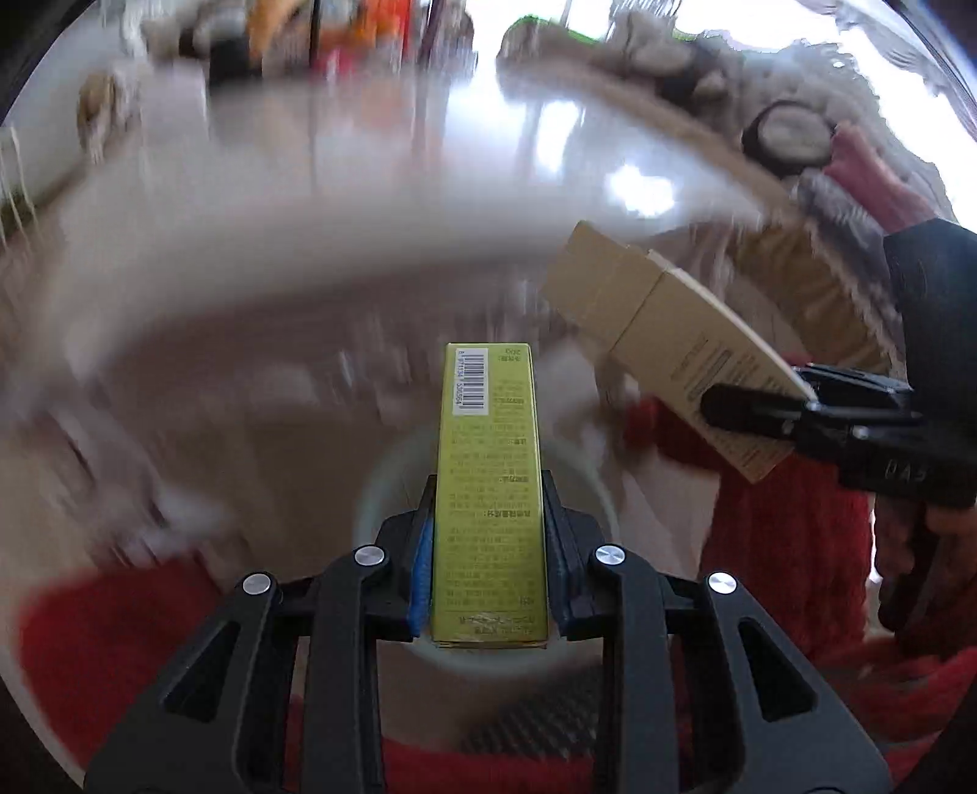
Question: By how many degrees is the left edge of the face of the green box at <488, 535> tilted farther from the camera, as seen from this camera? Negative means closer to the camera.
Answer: 2

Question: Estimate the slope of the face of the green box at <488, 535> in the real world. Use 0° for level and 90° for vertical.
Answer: 13 degrees

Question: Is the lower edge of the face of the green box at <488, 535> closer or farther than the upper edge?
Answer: closer

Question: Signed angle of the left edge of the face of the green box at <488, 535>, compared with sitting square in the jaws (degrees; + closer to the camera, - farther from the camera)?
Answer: -3

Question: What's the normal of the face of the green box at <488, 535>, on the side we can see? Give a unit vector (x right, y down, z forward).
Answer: x=-0.04, y=-0.57, z=-0.82

